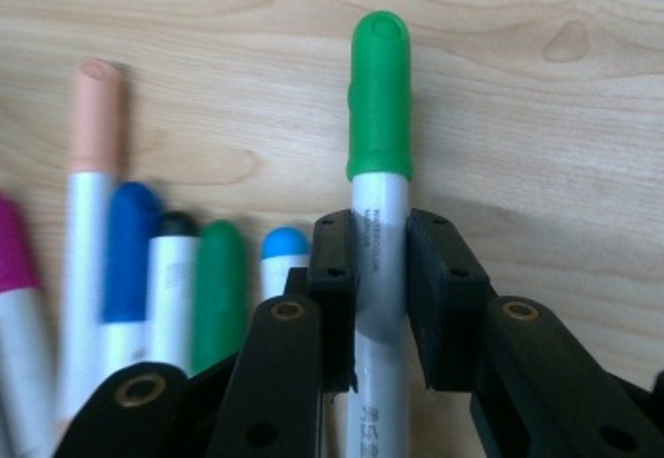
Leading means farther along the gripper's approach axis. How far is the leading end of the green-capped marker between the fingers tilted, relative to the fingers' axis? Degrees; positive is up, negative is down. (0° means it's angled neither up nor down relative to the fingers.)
69
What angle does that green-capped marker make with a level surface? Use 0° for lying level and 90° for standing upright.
6 degrees
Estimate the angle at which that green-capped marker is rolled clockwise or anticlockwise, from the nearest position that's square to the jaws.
clockwise by 1 degree
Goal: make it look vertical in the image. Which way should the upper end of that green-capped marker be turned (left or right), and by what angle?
turn it left by 1 degree
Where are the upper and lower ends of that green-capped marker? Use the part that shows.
(379, 12) and (377, 180)
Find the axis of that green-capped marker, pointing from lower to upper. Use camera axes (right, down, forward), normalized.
[0.02, -1.00, 0.06]
